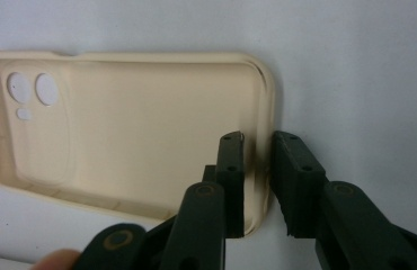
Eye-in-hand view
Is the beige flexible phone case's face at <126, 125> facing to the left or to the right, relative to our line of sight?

Left

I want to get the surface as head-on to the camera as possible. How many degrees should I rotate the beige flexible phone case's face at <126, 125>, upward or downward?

Turn it 13° up

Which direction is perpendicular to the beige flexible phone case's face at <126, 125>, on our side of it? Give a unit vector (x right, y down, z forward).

x=-0.39, y=0.20, z=-0.90

